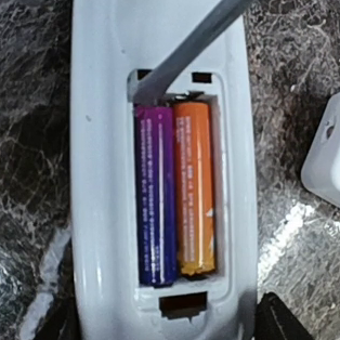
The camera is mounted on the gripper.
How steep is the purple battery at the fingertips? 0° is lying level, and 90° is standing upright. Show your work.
Ends: upper (152, 106); lower (158, 286)
Axis, lower to upper (right, down, forward): (-0.03, -1.00, 0.01)
Up: (0.15, -0.03, -0.99)
Result: 1 degree

